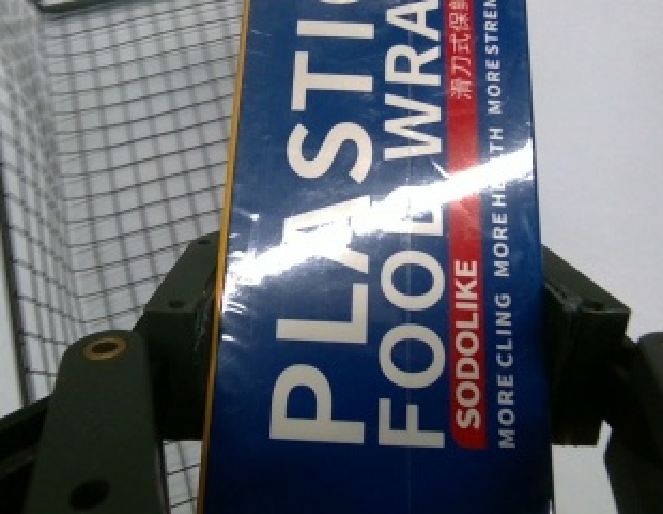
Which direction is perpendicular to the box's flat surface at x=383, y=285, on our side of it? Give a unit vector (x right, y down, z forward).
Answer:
[0.03, -0.25, -0.97]
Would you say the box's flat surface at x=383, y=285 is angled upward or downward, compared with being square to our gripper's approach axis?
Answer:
Upward.
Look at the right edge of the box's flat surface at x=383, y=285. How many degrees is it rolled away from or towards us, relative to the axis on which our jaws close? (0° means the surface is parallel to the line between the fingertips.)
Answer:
0°.
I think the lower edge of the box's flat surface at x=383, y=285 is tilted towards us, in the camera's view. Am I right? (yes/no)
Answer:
Yes.
